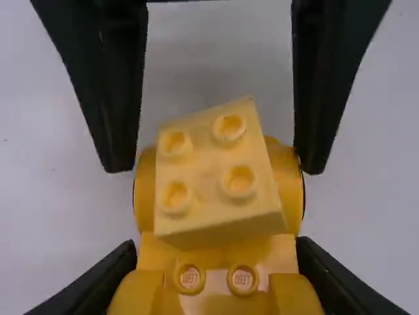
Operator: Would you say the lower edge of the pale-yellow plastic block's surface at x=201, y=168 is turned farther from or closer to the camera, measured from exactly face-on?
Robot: Closer.
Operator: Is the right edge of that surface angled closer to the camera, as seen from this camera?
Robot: Yes.
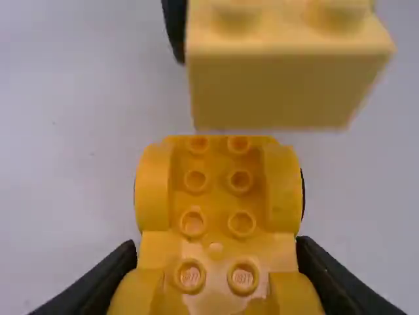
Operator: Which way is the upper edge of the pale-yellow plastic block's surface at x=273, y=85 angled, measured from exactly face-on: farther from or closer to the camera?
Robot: Closer.
